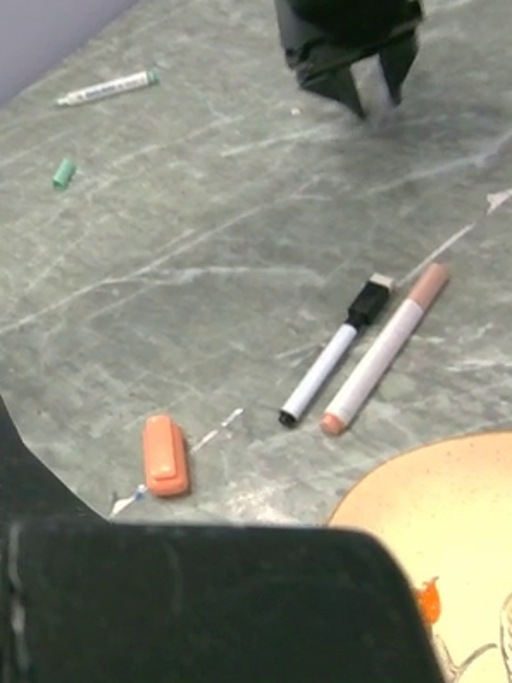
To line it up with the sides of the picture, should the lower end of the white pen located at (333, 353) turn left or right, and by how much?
Turn it right by 36°
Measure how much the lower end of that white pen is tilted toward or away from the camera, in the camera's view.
Toward the camera by 27°
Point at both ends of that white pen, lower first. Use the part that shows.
(282, 424) and (387, 277)
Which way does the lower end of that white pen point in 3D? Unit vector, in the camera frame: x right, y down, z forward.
(-0.53, 0.75, -0.40)
